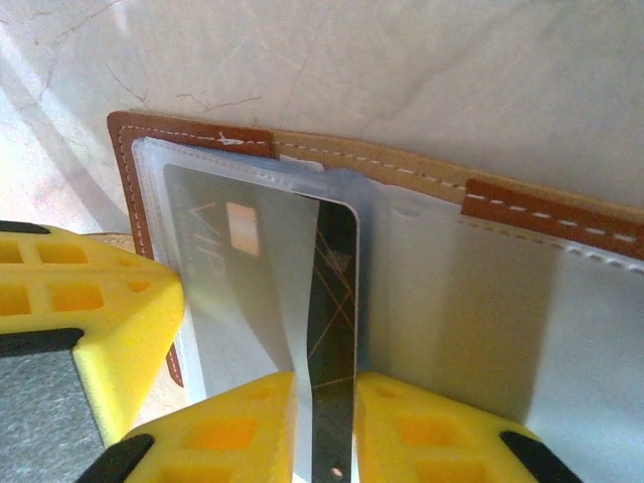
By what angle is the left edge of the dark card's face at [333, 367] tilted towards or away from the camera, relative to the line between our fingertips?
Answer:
away by 36 degrees
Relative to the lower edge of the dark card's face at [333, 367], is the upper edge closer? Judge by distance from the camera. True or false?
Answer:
true
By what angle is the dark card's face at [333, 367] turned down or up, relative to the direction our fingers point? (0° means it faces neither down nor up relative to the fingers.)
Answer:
up by 4 degrees
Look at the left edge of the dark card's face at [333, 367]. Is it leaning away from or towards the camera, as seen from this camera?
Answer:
away
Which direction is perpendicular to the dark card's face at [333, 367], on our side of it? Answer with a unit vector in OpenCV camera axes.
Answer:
x=-0.59, y=0.30, z=-0.75
